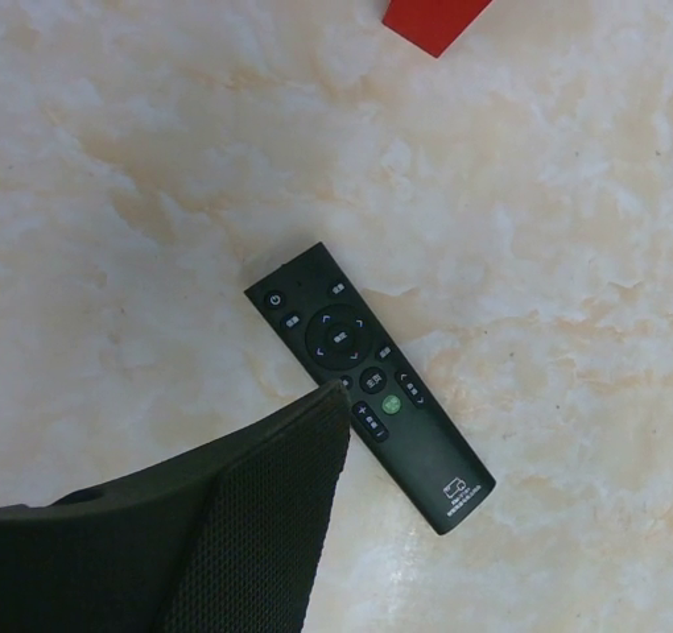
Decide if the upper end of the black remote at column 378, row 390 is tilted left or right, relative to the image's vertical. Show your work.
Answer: Ends: upper column 286, row 263; lower column 469, row 514
Result: Left
